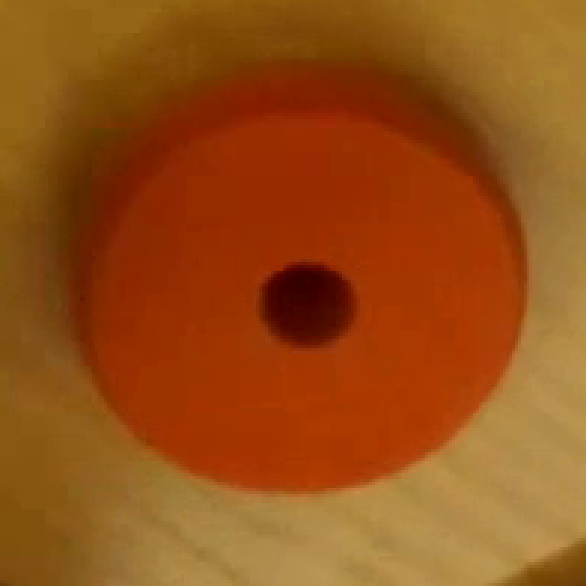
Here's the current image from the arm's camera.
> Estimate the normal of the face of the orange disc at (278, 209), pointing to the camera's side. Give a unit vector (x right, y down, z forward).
x=0.08, y=0.47, z=-0.88
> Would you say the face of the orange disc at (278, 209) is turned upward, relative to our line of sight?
no
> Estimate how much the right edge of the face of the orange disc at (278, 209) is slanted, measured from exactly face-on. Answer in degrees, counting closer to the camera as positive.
-5
